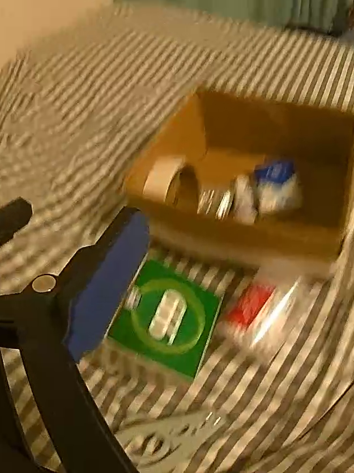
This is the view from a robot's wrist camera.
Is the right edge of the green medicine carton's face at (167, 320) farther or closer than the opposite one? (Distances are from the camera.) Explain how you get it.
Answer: Normal (right, down, forward): (0.33, -0.49, -0.81)
Result: Farther
